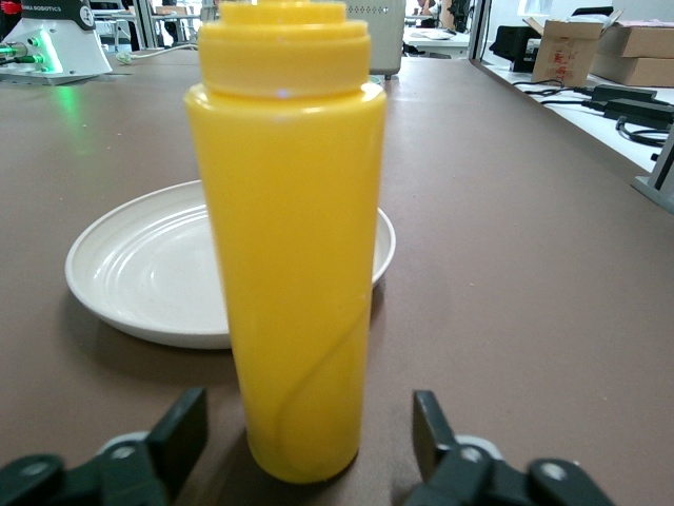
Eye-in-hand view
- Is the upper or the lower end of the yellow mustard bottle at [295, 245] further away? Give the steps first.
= Ends: upper [281, 0]; lower [309, 482]
Axis, lower to upper (right, down, forward): (0.00, -0.85, -0.52)
Result: The lower end.
